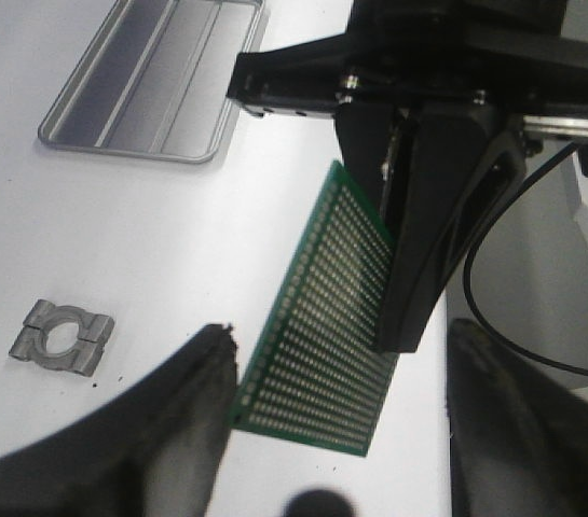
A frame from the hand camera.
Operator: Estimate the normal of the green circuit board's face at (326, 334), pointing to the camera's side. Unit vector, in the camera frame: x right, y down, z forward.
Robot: x=0.78, y=0.27, z=-0.56
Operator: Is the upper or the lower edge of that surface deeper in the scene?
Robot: Lower.
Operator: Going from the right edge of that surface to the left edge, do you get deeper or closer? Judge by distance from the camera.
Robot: Closer.
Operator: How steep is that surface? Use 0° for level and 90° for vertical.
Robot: 72 degrees.
